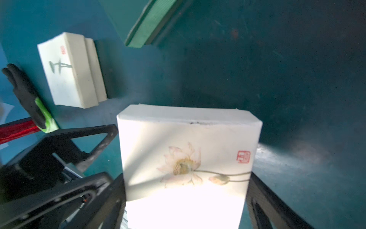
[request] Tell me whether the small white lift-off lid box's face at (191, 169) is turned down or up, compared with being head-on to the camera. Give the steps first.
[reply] Normal (right, down, forward): [-0.01, 0.30, -0.95]
Result: Down.
